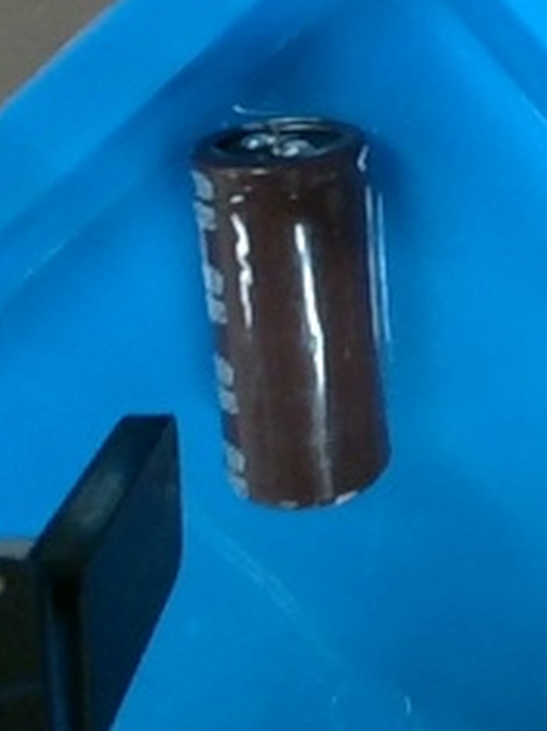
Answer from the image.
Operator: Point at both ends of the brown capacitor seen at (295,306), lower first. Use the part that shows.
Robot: (323,506) and (270,116)
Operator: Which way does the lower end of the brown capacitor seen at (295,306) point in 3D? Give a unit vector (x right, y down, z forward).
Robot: x=0.14, y=0.89, z=0.43
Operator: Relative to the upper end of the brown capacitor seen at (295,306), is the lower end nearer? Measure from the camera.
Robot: no
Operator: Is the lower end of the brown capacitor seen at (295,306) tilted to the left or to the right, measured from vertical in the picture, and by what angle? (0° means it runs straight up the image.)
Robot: 8 deg right
